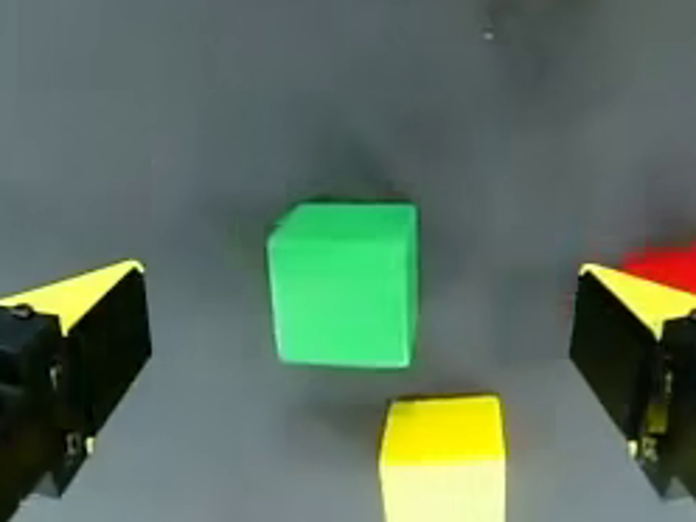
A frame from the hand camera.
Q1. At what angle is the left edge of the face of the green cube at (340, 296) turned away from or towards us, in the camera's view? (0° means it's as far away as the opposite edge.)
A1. away by 9 degrees

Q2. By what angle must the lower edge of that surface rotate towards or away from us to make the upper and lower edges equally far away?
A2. turn it towards us by 25 degrees

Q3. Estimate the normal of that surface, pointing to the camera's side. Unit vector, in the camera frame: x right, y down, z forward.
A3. x=-0.13, y=0.37, z=-0.92

